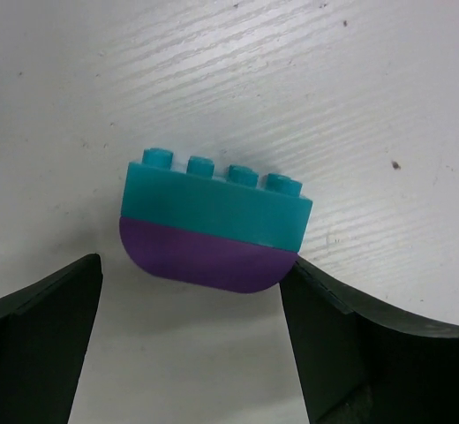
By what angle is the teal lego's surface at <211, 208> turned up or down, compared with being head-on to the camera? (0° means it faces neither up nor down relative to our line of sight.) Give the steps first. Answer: Normal (right, down, forward): [0.10, 0.15, -0.98]
Result: 8° down.
